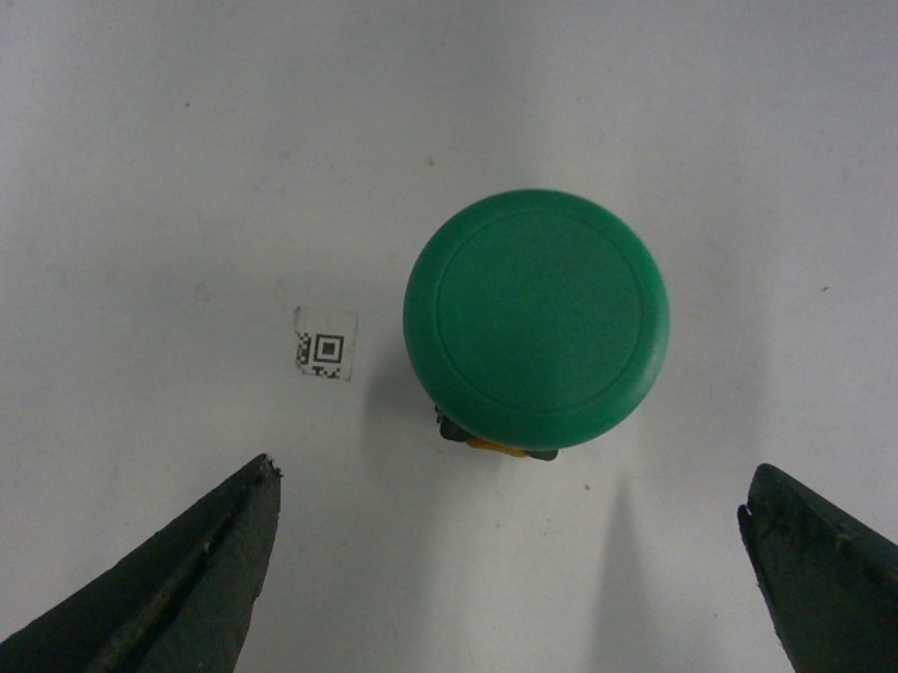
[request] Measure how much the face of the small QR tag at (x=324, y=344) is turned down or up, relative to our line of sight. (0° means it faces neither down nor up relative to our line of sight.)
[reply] 10 degrees up.
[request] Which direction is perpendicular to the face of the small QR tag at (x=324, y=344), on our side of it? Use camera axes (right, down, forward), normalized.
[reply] x=-0.04, y=-0.19, z=-0.98
